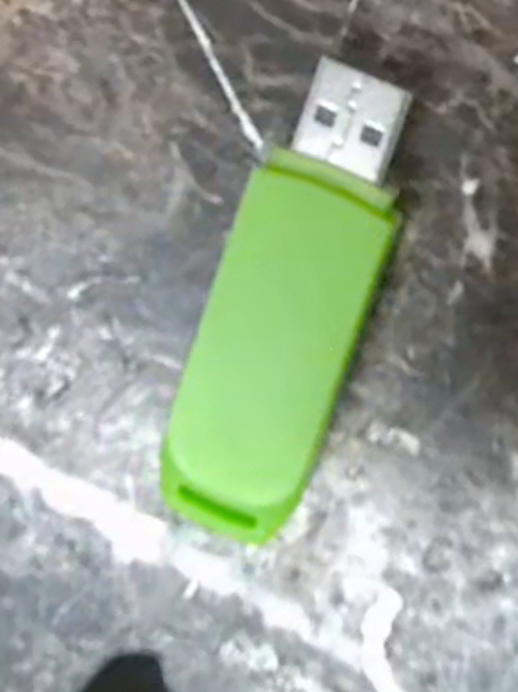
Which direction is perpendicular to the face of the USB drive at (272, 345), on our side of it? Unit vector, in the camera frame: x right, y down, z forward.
[-0.28, 0.24, -0.93]
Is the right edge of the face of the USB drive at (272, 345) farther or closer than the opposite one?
closer
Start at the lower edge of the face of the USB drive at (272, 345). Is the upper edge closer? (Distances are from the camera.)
yes
